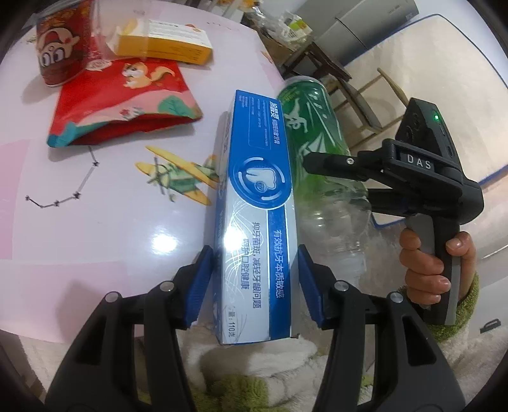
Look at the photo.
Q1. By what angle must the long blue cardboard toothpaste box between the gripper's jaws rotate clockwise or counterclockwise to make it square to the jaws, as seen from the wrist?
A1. 0 degrees

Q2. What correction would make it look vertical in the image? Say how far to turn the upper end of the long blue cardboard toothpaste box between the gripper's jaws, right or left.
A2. 0 degrees

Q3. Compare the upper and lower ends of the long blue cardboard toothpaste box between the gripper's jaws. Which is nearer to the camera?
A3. lower

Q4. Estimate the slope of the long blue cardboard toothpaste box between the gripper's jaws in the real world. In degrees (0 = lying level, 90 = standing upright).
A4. 0 degrees

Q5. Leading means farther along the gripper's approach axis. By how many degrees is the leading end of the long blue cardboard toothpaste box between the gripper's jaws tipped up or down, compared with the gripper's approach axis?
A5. up by 51 degrees

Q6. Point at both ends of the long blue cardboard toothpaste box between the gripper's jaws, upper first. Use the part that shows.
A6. column 255, row 90 and column 256, row 345

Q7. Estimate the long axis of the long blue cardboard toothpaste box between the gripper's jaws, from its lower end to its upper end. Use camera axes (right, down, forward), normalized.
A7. (0.00, -0.92, 0.39)

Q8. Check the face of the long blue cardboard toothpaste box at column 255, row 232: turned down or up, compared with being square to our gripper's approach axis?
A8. up

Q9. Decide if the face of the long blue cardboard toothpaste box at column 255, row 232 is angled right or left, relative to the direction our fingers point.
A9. right

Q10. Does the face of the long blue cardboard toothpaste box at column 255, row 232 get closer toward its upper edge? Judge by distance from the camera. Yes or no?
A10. no

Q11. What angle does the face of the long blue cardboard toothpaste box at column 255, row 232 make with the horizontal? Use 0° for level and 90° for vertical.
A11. 16 degrees

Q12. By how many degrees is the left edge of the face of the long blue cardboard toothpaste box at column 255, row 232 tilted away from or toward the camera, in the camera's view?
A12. toward by 19 degrees

